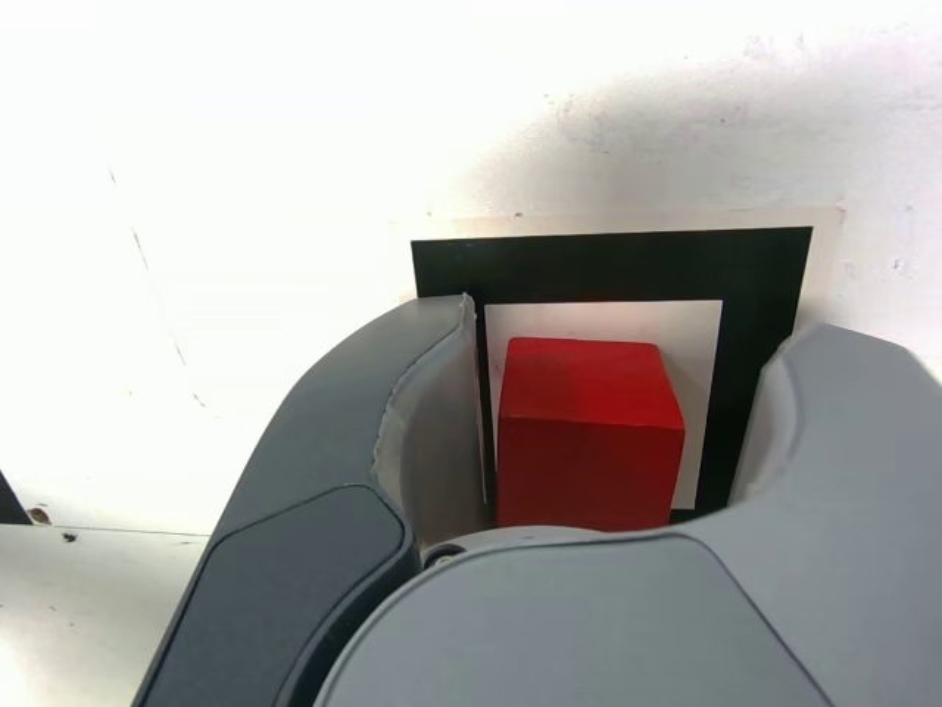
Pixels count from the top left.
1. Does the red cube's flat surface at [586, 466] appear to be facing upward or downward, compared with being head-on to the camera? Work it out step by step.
Normal (right, down, forward): (-0.12, 0.44, -0.89)
Result: Downward.
